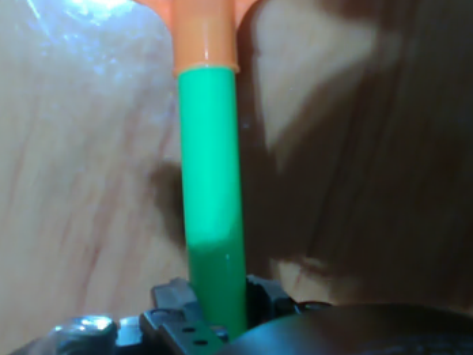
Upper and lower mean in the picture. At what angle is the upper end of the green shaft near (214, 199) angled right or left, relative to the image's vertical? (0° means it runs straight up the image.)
left by 3°
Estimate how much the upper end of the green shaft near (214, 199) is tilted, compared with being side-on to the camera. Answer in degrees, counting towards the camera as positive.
-4
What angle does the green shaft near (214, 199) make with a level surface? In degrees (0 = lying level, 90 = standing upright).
23°
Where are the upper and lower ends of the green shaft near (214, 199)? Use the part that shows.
(207, 66) and (222, 336)
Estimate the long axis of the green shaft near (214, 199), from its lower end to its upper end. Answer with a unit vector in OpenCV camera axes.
x=-0.06, y=-0.99, z=0.11
